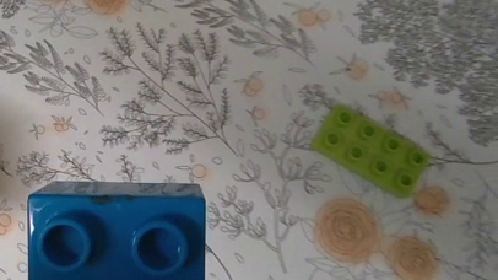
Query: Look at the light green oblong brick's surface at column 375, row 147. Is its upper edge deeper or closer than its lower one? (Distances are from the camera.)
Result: deeper
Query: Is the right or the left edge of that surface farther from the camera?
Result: the right edge
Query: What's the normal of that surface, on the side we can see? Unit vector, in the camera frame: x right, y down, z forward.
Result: [0.17, -0.17, -0.97]
